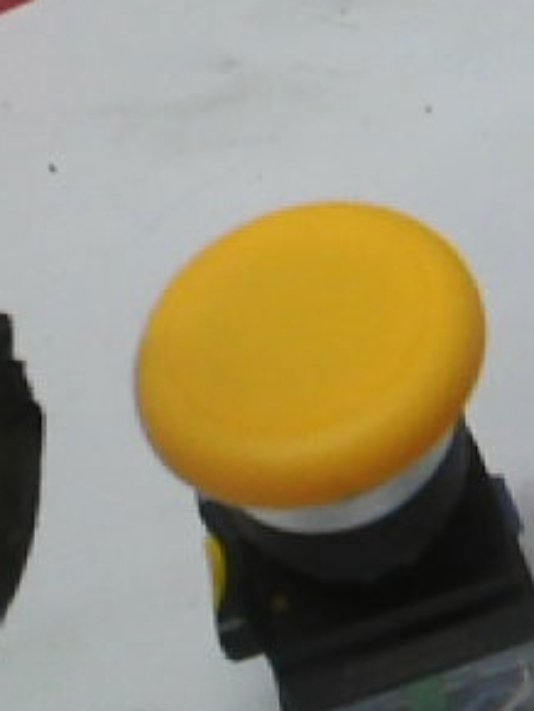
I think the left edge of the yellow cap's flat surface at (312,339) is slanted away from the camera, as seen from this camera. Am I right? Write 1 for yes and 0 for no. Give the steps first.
Normal (right, down, forward): x=-0.28, y=-0.58, z=-0.77
Result: 1
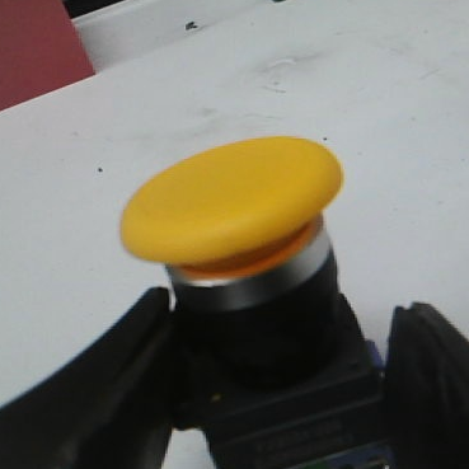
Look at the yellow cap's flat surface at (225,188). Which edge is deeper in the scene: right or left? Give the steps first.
Normal (right, down, forward): x=-0.24, y=-0.83, z=-0.50
Result: The left edge
